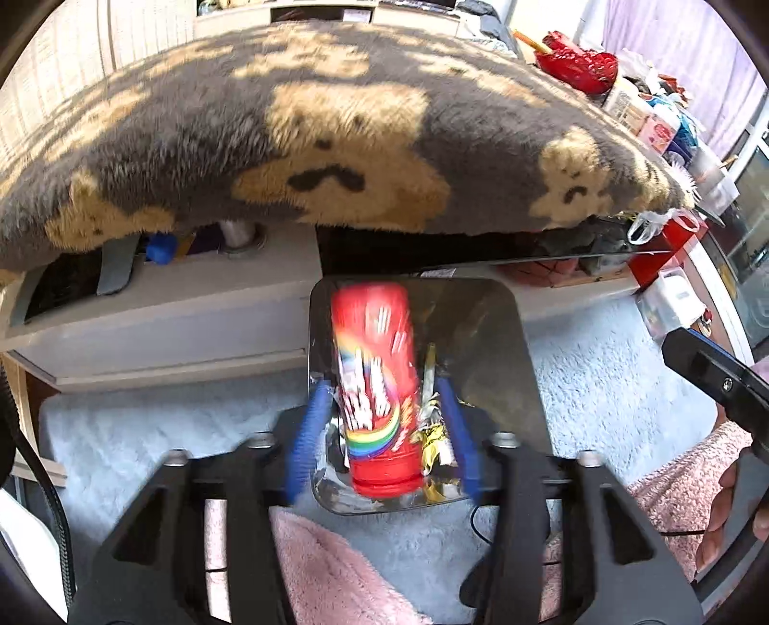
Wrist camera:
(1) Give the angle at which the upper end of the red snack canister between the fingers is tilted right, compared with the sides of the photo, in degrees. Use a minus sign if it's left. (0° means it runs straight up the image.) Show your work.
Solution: Ends: upper (371, 283); lower (387, 497)
Result: -4
